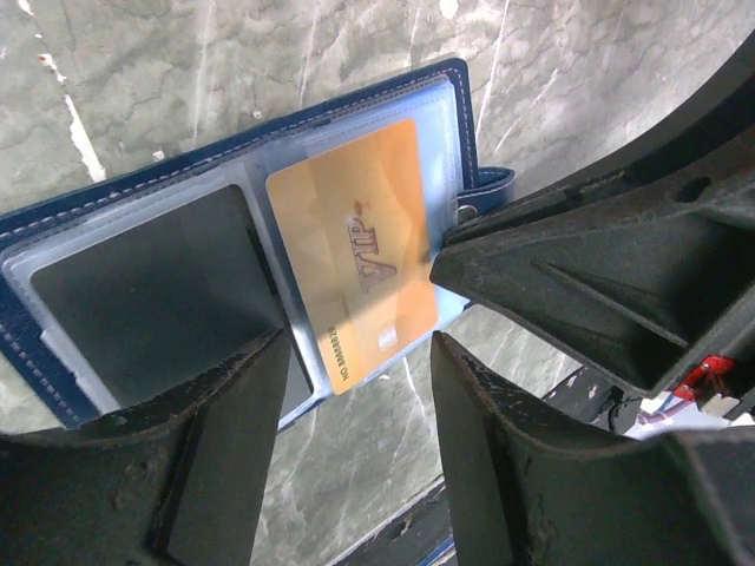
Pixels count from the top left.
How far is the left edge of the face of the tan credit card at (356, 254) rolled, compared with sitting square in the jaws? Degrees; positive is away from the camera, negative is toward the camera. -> -37
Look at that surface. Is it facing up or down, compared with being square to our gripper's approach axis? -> up
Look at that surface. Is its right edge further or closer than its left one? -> further
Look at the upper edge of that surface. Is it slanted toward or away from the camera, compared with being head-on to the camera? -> toward the camera
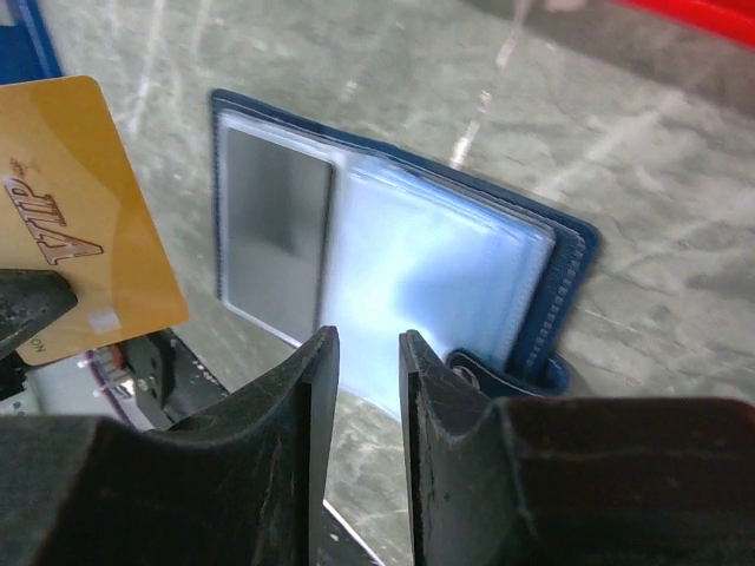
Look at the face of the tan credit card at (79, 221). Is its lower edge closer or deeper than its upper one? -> deeper
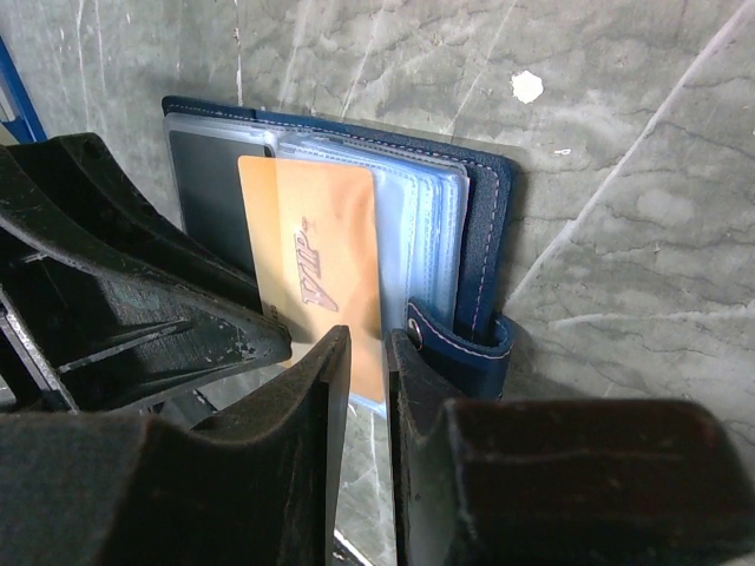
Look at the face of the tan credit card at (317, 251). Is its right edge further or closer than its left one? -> closer
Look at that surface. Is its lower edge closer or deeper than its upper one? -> deeper
